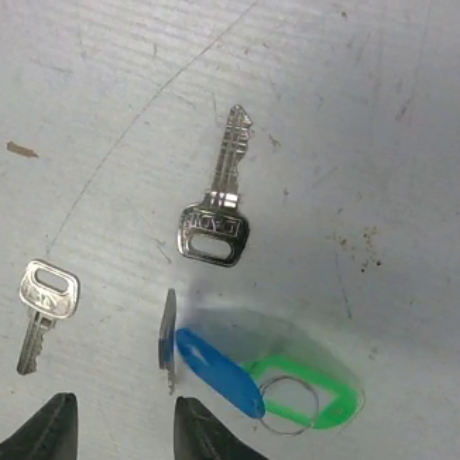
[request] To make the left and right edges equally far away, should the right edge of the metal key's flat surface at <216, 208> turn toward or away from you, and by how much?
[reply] Turn it away from me by 8°.
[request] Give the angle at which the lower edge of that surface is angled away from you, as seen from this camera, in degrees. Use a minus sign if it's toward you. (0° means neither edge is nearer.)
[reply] 10
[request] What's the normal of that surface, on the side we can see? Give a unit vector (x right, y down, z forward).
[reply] x=-0.12, y=0.20, z=-0.97
